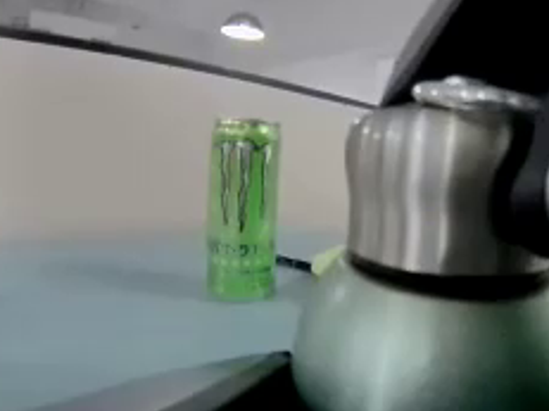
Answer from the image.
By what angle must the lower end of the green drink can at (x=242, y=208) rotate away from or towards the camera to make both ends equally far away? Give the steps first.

Ends: lower (x=241, y=298); upper (x=248, y=118)
Axis, upper to lower (right, down, forward): x=-0.05, y=0.99, z=0.14
Result: turn it towards the camera by 9°

